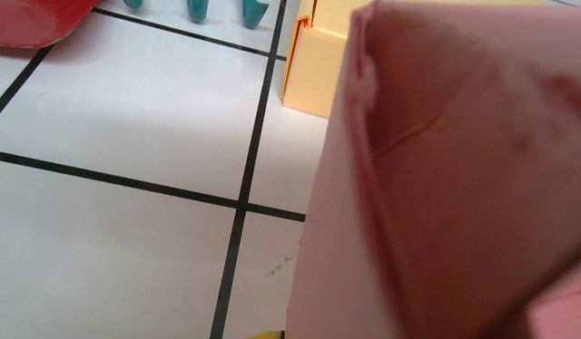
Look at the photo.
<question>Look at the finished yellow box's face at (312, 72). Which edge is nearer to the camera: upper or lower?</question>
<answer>Upper.</answer>
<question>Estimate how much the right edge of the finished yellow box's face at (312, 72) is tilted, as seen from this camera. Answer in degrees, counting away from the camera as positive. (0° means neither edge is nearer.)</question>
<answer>-8</answer>
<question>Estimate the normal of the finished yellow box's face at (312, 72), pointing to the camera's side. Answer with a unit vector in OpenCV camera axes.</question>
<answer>[-0.16, 0.69, -0.70]</answer>
